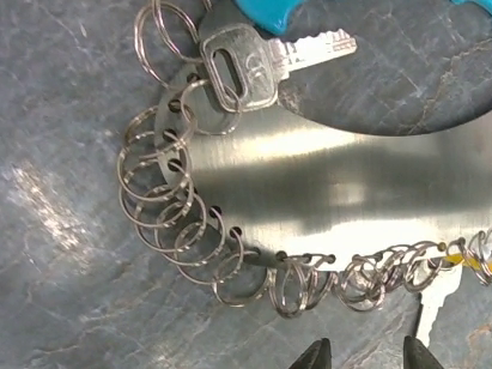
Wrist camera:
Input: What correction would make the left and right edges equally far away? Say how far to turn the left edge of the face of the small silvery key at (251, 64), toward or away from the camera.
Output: Turn it 3° away from the camera.
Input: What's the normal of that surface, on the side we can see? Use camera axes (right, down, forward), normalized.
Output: x=0.04, y=0.17, z=-0.98
